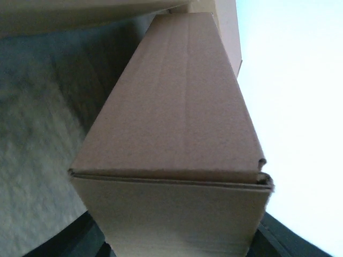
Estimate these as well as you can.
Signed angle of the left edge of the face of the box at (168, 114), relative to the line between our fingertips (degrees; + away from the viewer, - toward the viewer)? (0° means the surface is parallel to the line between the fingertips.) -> 2
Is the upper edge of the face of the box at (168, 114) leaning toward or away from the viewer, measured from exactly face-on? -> away
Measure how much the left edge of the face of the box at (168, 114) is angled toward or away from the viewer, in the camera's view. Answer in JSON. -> {"direction": "away", "degrees": 6}
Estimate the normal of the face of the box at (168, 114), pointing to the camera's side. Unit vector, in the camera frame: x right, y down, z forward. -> x=-0.05, y=-0.74, z=-0.67
